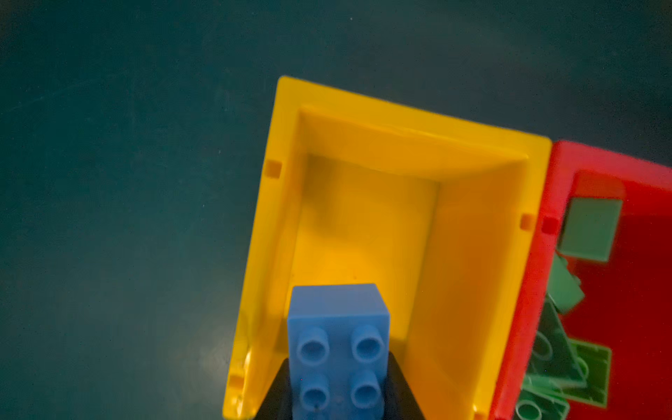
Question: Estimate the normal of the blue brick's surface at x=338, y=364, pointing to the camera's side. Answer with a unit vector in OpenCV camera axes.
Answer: (0.06, 0.06, -1.00)

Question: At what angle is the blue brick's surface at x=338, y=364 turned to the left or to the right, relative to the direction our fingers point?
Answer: 2° right.

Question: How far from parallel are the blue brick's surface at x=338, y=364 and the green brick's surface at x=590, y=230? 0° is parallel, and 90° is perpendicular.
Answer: 52°.

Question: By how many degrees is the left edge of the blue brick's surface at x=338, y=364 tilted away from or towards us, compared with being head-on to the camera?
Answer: 5° towards.

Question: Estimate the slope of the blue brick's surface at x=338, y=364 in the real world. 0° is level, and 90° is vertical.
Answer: 1°.

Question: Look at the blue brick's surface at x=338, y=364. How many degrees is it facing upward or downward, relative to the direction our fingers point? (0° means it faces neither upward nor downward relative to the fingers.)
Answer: 21° up.

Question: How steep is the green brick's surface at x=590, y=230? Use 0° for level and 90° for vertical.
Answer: 52°.

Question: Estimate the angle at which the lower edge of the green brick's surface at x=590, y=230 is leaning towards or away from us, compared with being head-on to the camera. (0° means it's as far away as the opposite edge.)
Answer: 7° towards.

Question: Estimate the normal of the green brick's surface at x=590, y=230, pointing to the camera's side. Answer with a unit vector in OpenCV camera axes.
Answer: (-0.73, -0.17, -0.66)

